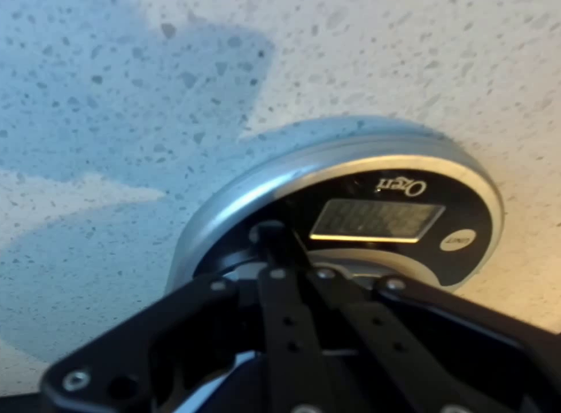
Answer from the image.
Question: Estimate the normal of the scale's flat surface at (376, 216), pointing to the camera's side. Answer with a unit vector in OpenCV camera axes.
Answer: x=0.24, y=0.70, z=-0.67

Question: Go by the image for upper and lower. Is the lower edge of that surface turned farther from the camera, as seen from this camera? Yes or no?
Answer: Yes.

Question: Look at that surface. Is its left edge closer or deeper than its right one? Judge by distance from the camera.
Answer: Closer.

